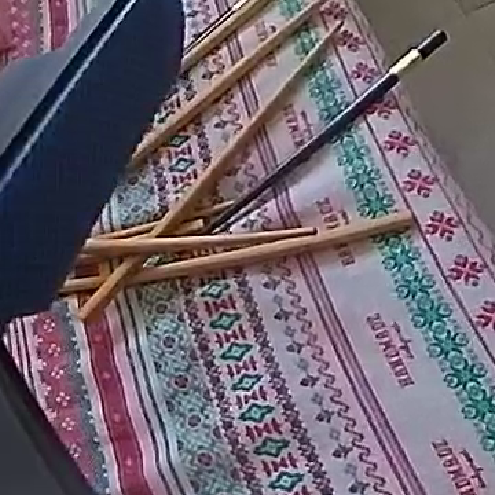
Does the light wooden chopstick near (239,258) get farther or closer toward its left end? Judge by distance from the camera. farther
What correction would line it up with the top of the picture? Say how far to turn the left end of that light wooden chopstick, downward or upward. turn it up by 11°
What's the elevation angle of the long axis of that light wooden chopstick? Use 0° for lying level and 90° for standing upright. 1°
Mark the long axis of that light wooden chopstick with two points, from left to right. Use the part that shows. (63,286) and (414,216)
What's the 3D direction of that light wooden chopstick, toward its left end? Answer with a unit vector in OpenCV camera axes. x=-0.95, y=0.25, z=0.20
